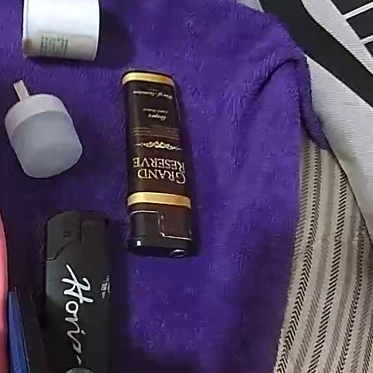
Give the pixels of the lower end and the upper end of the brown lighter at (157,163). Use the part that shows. (159,257) and (149,68)
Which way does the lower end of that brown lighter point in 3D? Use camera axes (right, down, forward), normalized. (0.06, 0.88, -0.47)
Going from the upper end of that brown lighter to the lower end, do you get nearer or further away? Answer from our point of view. nearer
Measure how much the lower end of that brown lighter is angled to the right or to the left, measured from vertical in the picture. right by 3°
